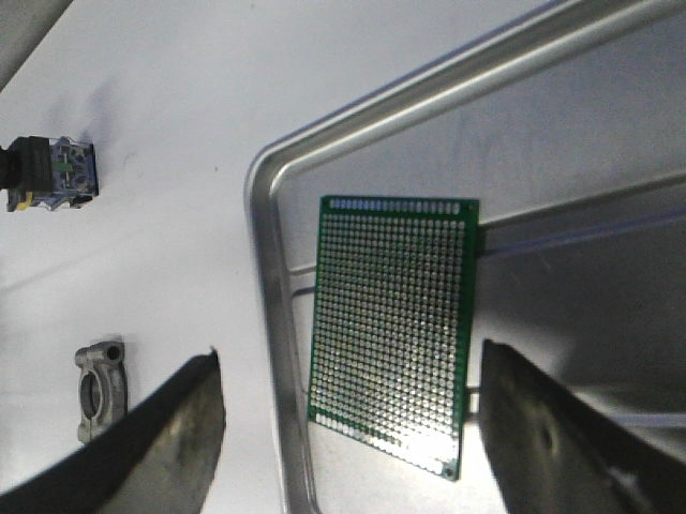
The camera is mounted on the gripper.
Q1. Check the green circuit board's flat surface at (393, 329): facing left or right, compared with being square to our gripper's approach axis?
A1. left

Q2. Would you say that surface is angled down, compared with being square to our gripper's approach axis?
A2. no

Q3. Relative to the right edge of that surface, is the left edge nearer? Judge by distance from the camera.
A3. no

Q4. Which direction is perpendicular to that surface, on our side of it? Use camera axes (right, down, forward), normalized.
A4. x=-0.66, y=0.02, z=-0.75

